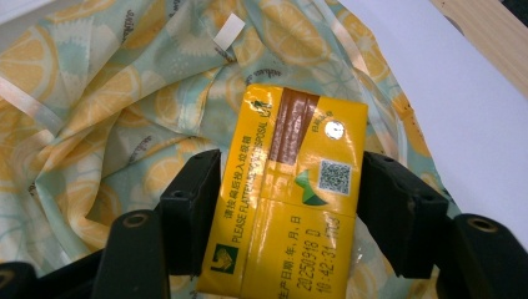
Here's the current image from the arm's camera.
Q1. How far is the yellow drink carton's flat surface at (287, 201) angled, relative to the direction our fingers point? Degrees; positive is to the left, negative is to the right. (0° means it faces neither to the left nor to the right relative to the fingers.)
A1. -2

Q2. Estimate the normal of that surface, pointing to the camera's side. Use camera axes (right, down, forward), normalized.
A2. x=0.04, y=-0.27, z=-0.96

